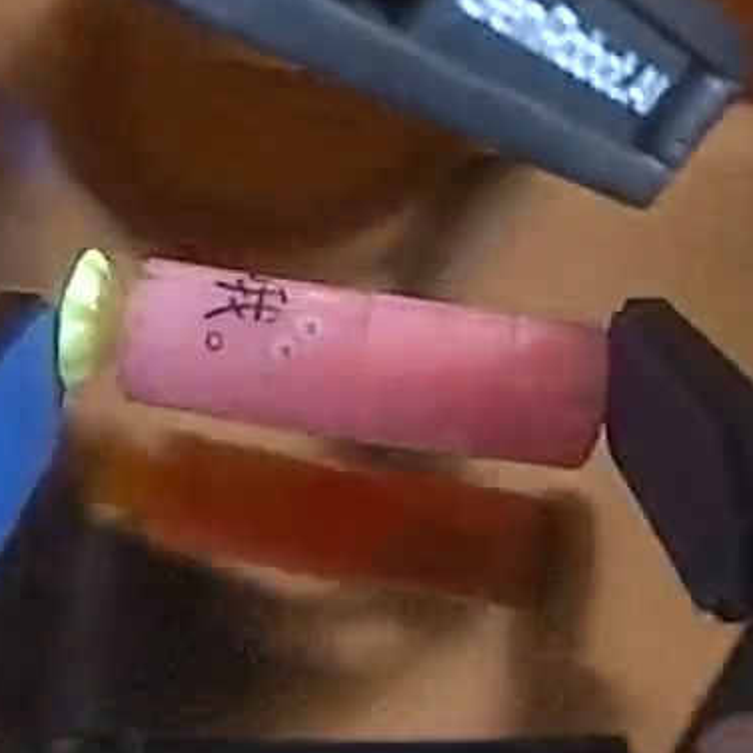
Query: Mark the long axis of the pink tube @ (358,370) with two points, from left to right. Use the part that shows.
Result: (113,324) and (603,408)
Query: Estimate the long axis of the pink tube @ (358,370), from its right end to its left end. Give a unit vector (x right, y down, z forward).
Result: [-0.99, -0.17, 0.03]
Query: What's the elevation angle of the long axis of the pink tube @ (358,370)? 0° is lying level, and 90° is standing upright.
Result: 1°
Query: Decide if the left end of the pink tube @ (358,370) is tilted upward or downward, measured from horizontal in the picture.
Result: up
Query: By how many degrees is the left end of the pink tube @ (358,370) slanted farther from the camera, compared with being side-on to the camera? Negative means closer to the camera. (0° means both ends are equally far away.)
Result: 2
